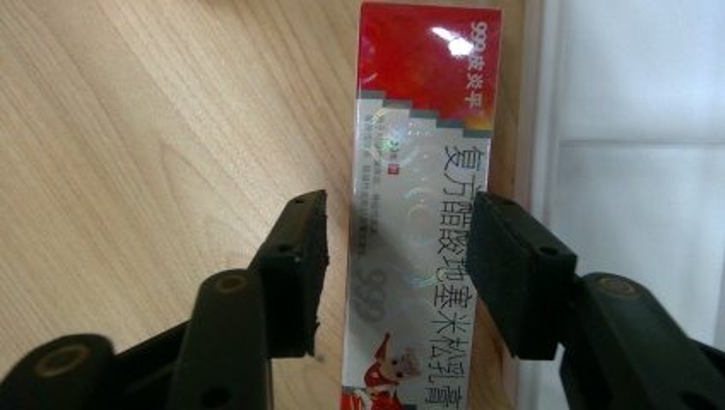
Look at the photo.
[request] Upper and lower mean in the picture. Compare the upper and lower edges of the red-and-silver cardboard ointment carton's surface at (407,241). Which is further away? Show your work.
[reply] Normal (right, down, forward): (-0.04, 0.13, -0.99)
Result: Lower
